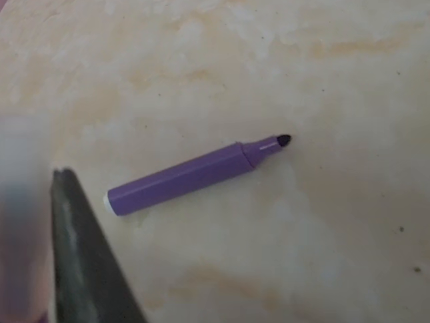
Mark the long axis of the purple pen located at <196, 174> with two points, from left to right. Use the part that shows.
<108, 206> and <292, 139>
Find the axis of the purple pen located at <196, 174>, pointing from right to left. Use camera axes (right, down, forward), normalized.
[-0.89, 0.38, 0.24]
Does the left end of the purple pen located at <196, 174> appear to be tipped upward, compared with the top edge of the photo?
Nope
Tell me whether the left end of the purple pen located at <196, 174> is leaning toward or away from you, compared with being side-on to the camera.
Away from me
